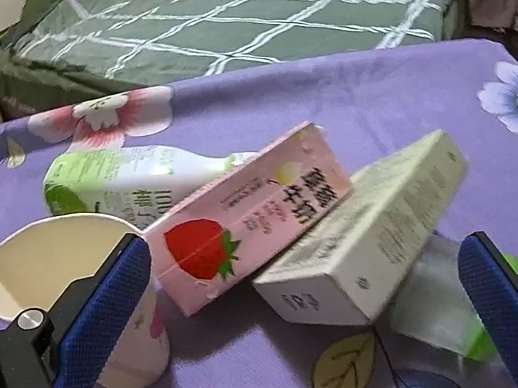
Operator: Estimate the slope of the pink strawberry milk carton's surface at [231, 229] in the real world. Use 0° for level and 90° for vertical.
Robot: 46°
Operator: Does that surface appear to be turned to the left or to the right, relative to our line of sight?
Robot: right
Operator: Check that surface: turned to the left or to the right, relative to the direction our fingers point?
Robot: right
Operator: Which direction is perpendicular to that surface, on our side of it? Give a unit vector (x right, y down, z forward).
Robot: [0.31, -0.12, -0.94]
